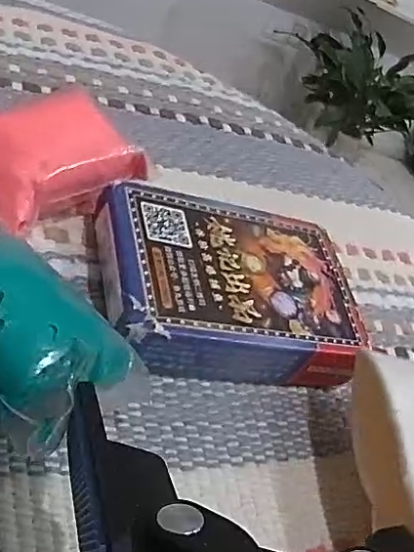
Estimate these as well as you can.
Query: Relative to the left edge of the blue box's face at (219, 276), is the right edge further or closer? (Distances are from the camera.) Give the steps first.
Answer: Normal (right, down, forward): (0.46, -0.62, -0.64)
Result: Further
